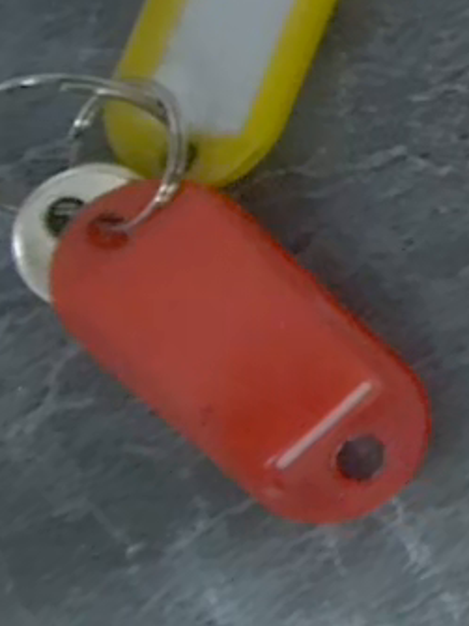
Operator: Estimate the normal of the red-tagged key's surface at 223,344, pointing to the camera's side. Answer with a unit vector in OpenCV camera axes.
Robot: [-0.27, 0.18, -0.95]
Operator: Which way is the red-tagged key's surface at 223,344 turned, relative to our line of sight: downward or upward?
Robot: downward
